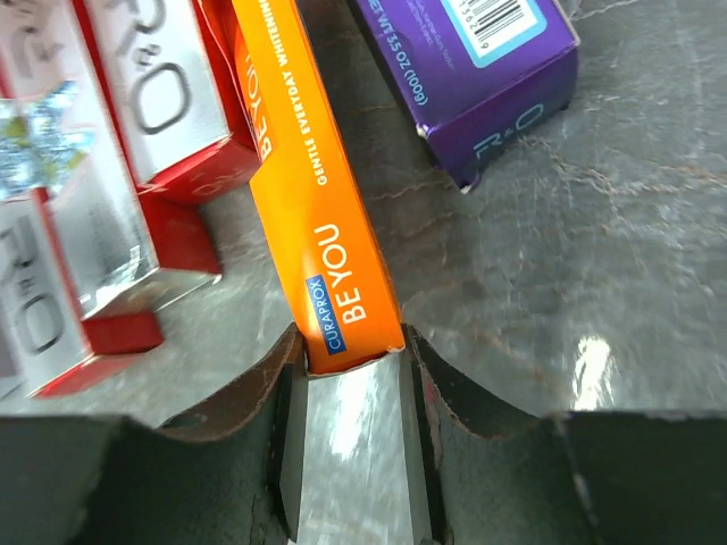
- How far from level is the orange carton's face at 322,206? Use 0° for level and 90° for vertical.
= 14 degrees
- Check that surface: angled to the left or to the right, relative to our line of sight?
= left
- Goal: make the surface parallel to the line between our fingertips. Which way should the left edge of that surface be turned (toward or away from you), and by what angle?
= turn it toward me by 7 degrees
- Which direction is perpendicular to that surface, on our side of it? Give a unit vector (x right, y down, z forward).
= x=-0.12, y=-0.04, z=-0.99
